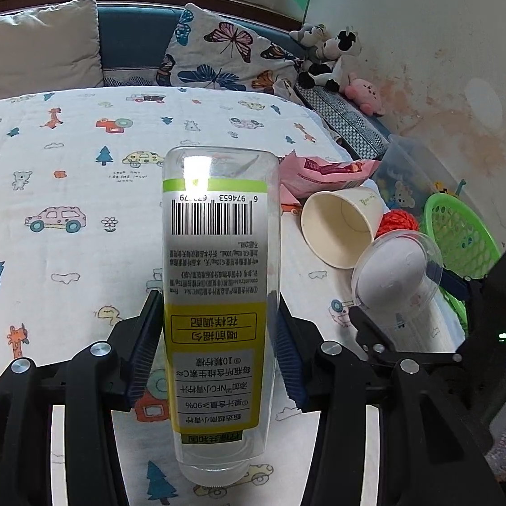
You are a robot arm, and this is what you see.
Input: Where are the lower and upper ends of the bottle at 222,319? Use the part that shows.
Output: 217,487 and 224,146
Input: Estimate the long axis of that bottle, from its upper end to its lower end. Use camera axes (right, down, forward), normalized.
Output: (-0.01, 1.00, 0.06)
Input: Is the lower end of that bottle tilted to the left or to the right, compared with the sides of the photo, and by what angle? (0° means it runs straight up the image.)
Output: 1° to the left.
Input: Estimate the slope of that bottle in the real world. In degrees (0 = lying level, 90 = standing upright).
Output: 36°.
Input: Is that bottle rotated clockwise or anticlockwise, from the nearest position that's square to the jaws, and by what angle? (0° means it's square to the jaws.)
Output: 0°.
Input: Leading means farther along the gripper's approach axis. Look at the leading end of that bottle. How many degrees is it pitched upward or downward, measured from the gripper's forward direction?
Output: 73° upward.
